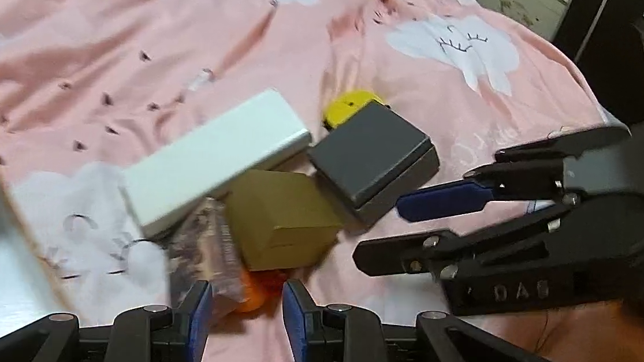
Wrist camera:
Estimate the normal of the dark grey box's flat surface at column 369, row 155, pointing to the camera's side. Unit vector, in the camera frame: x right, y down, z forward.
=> (-0.36, -0.58, -0.73)
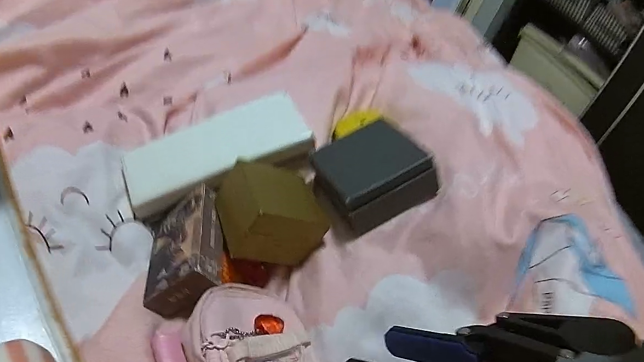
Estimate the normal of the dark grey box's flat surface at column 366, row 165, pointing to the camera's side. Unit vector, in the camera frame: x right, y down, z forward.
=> (-0.29, -0.70, -0.65)
